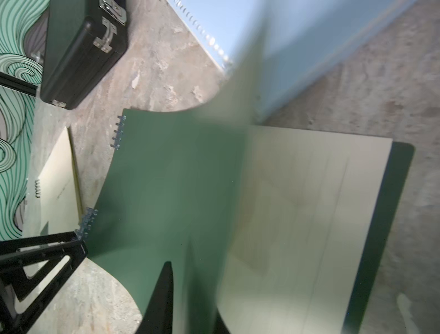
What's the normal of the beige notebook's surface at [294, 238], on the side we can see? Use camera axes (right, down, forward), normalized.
[-0.44, -0.14, -0.89]
